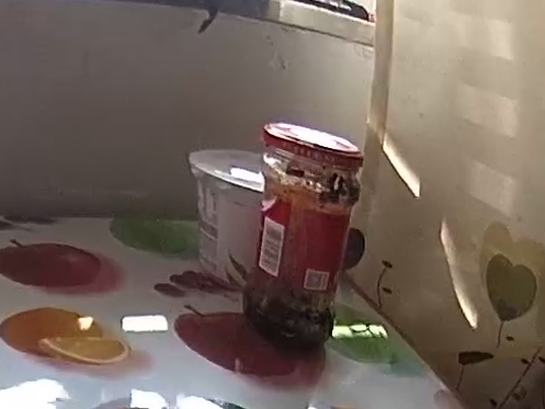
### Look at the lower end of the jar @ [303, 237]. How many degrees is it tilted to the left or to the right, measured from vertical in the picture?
to the left by 7 deg

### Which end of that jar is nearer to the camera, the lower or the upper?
the upper end

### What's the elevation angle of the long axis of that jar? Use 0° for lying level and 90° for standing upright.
87 deg

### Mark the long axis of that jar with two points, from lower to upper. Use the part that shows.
[286, 346] and [312, 128]

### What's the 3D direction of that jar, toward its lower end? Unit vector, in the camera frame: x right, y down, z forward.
[-0.15, 0.96, 0.24]

